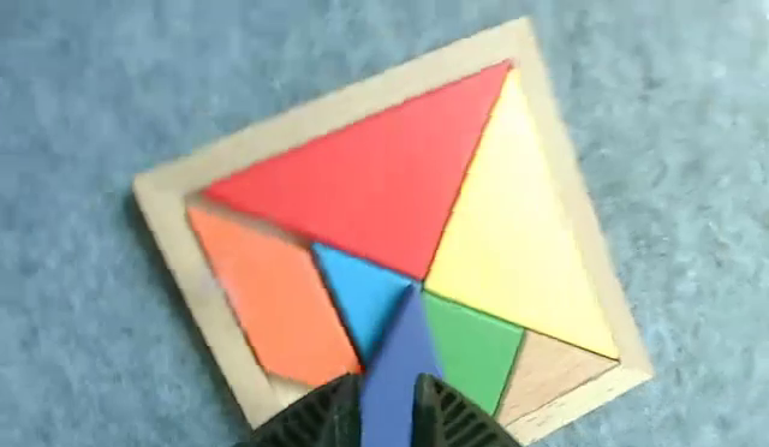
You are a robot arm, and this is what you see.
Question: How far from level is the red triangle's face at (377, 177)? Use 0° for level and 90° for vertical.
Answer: 2 deg

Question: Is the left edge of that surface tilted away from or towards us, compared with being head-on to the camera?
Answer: Towards

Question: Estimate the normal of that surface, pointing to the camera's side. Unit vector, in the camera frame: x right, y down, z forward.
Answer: x=0.15, y=-0.06, z=-0.99

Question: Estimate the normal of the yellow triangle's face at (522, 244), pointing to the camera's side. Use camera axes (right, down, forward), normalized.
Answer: x=0.18, y=-0.05, z=-0.98

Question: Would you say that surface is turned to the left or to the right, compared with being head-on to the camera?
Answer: Right

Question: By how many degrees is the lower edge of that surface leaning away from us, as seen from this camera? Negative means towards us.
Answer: 0

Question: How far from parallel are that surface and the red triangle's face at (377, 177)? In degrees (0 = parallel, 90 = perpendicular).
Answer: 2 deg

